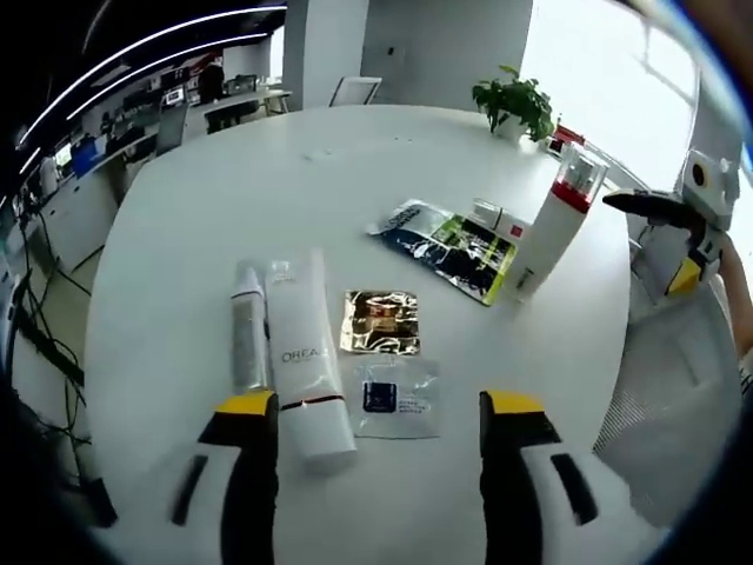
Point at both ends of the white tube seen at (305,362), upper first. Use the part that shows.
(293,251) and (329,470)

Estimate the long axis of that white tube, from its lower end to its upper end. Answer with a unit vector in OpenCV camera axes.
(-0.29, -0.67, 0.68)

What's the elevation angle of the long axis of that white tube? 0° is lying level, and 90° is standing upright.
5 deg

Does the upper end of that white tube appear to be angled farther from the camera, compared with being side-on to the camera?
yes

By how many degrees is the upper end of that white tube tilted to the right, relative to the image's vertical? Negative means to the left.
-9

